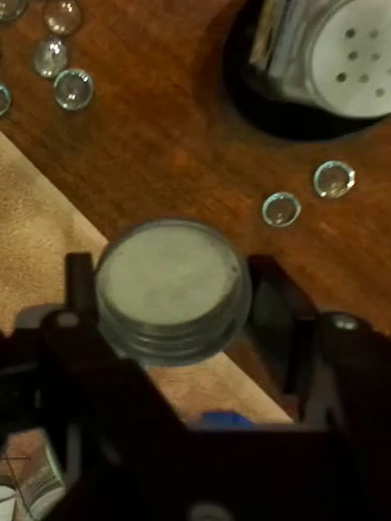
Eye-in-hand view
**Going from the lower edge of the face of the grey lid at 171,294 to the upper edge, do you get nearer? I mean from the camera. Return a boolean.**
True

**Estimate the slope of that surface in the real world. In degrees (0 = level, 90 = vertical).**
8°.

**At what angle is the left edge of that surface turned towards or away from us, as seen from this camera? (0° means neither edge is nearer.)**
3° towards.

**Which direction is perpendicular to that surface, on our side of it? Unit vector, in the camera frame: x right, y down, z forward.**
x=0.09, y=0.26, z=-0.96

